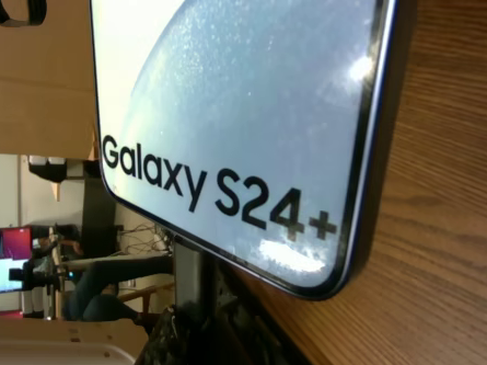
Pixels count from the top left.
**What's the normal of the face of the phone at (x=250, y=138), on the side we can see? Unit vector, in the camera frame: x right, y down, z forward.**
x=-0.62, y=0.13, z=-0.77

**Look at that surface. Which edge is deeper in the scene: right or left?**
Left.

